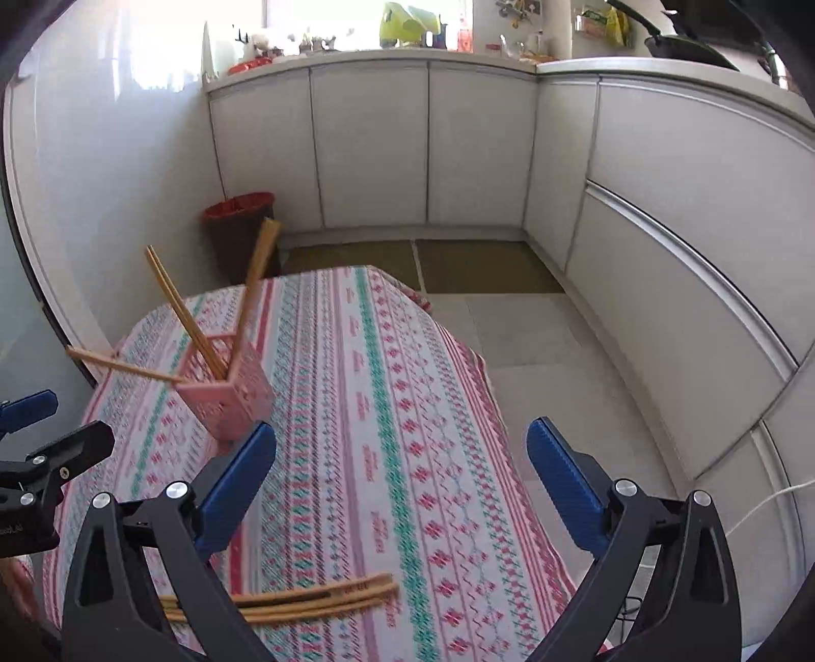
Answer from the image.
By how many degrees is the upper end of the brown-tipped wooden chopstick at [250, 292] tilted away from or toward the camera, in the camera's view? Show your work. Ends: upper [274, 220]; lower [233, 367]
Axis, lower to upper (right, down, forward): x=0.38, y=-0.91, z=-0.19
Result: 15 degrees toward
